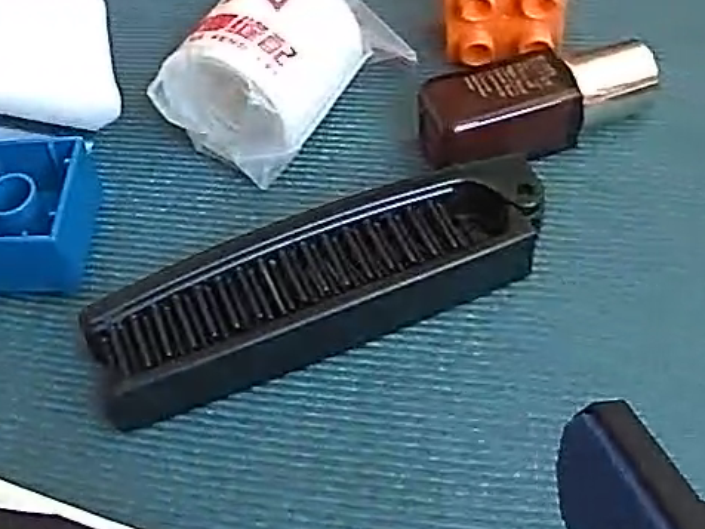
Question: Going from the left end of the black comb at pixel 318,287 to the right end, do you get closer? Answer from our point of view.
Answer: No

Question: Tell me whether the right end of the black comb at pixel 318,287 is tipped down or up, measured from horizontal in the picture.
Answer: Up

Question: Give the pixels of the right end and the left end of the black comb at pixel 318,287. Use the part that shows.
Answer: 541,188 and 92,379

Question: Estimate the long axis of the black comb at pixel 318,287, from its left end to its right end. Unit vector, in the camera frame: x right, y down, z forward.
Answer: (0.90, -0.38, 0.22)

